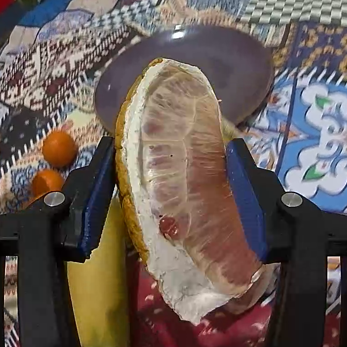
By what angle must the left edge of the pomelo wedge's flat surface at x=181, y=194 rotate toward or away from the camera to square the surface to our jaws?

turn it away from the camera by 31°

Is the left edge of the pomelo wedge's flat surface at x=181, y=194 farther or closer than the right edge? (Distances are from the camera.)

closer

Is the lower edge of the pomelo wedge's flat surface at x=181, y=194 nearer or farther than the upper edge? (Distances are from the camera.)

nearer

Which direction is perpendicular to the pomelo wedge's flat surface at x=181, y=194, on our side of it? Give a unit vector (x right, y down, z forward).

x=0.53, y=-0.23, z=-0.82

